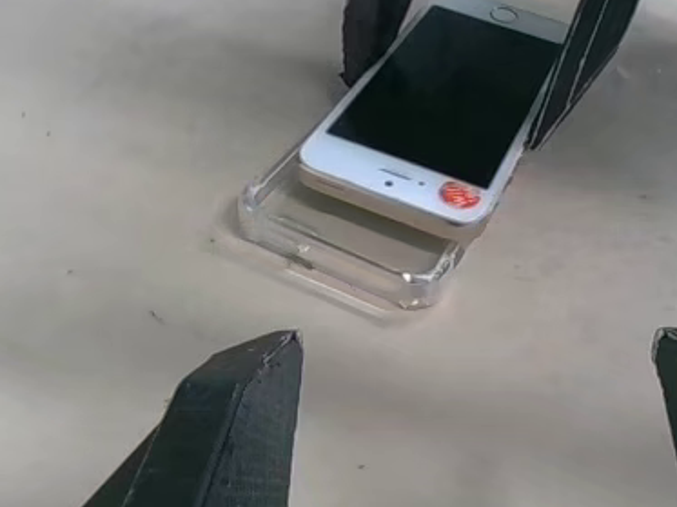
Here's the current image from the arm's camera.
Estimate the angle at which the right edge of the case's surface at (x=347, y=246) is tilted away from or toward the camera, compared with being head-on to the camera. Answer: 6 degrees away.
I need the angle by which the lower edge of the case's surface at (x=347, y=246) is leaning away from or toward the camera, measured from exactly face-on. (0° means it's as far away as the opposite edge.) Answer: 46 degrees toward.
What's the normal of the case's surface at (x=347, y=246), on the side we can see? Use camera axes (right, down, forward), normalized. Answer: x=0.06, y=-0.71, z=-0.70
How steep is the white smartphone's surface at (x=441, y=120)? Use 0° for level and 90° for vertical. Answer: 2 degrees.
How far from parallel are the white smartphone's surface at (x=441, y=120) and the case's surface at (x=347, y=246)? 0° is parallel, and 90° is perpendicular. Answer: 2 degrees.
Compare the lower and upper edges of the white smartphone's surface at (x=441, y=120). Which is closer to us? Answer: Lower.
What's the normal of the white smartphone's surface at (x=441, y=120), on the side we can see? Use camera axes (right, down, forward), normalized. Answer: x=0.04, y=-0.69, z=-0.72
